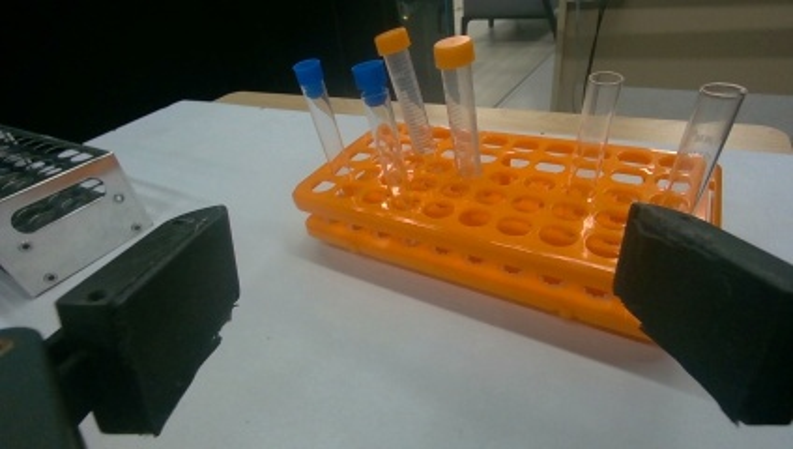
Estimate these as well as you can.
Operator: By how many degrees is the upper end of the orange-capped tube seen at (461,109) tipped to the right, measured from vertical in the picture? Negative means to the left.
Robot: -8
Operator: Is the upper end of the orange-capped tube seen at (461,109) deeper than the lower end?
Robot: no
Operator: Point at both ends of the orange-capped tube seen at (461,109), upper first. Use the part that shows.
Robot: (451,36) and (471,177)
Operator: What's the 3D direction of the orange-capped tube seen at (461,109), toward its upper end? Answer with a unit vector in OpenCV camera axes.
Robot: x=-0.23, y=-0.74, z=-0.63
